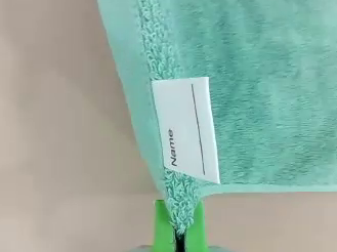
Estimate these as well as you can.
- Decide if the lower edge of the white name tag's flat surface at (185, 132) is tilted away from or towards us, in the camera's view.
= Away from us.
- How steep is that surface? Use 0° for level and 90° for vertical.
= 30°.
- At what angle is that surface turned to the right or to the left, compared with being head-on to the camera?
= To the left by 25°.
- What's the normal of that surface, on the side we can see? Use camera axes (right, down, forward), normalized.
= x=-0.45, y=0.29, z=-0.85
